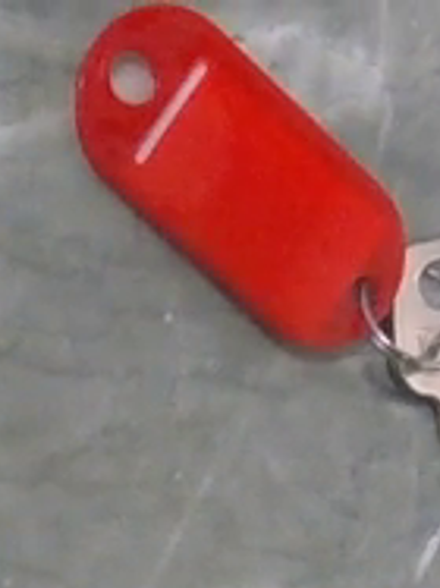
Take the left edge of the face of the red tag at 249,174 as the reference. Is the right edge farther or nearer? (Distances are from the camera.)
farther
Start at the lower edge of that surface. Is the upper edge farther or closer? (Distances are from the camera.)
farther
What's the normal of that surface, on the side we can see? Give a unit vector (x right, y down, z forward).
(0.36, -0.13, -0.93)
